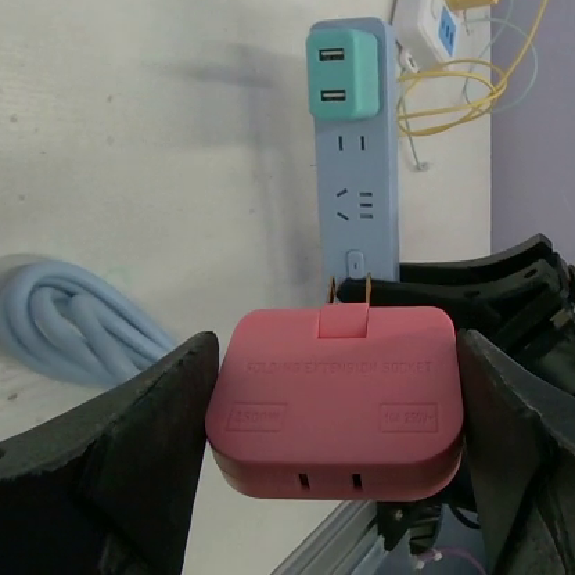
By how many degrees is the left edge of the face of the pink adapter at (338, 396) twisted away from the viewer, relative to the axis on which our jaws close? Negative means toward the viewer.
4
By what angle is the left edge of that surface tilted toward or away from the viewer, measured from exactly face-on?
Away by 7 deg
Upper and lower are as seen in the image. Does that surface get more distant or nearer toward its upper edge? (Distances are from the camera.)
More distant
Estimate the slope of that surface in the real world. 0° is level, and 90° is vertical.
76 deg
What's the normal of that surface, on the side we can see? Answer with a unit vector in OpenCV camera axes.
x=-0.16, y=-0.71, z=-0.69
